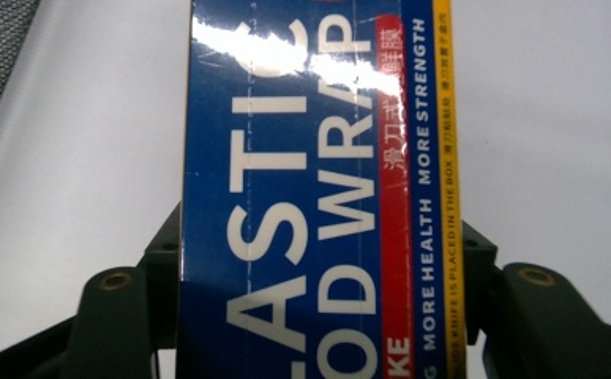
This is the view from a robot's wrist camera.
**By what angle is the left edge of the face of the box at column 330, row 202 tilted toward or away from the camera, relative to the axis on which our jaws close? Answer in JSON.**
{"direction": "away", "degrees": 3}

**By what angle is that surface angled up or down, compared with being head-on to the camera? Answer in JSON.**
{"direction": "up", "degrees": 3}

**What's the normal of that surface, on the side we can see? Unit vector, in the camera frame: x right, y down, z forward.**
[0.03, -0.09, -1.00]

